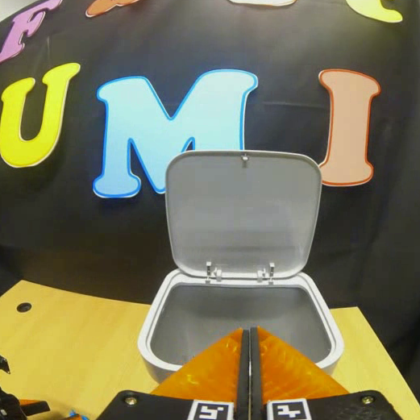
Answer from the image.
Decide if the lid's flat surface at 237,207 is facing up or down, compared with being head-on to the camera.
Down
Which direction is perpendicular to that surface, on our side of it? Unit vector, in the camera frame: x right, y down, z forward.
x=-0.12, y=0.40, z=-0.91
